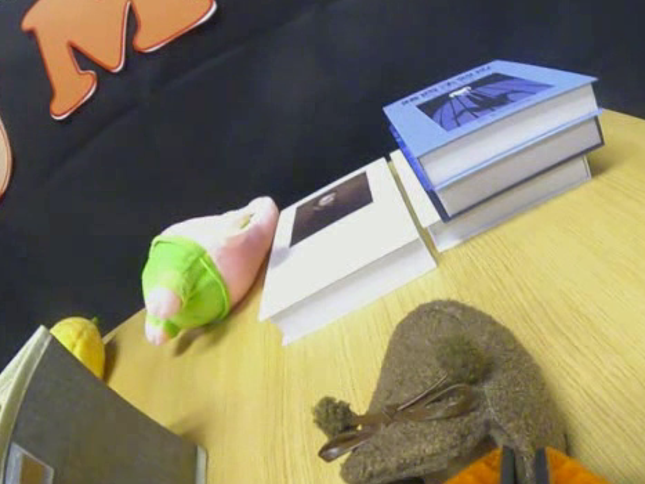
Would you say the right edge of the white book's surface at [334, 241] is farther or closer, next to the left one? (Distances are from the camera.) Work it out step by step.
Normal (right, down, forward): (-0.54, -0.74, -0.40)
Result: Closer.
